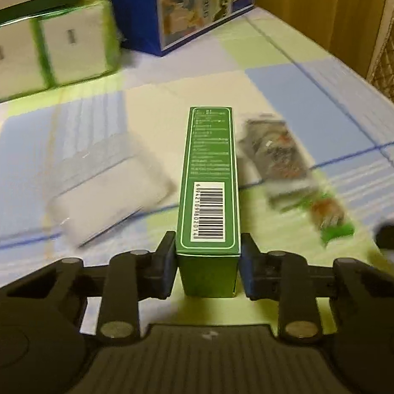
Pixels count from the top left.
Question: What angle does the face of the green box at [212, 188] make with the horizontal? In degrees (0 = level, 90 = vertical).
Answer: 4°

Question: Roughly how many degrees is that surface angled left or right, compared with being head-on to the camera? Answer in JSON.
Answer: {"direction": "left", "degrees": 3}

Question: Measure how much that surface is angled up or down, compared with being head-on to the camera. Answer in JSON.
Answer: {"direction": "up", "degrees": 39}

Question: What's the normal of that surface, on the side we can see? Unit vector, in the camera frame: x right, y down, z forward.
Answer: (-0.08, -0.61, -0.79)

